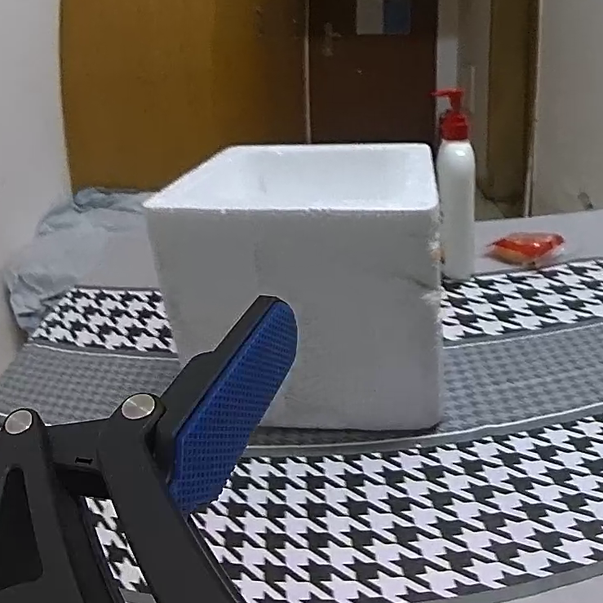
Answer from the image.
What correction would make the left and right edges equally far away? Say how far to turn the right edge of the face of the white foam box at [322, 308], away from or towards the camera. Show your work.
Normal (right, down, forward): (-0.19, 0.49, -0.85)
Result: Turn it 10 degrees away from the camera
